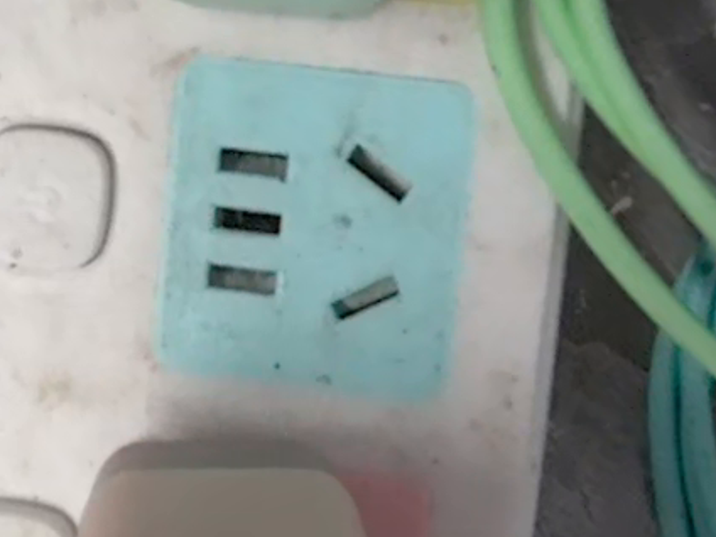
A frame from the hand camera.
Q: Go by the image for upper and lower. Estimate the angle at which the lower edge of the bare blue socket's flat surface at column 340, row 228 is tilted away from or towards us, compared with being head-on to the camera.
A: Away from us by 5 deg.
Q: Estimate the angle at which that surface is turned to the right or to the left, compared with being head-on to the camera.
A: To the left by 2 deg.
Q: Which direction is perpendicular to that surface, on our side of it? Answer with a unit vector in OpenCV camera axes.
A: x=-0.02, y=0.12, z=-0.99
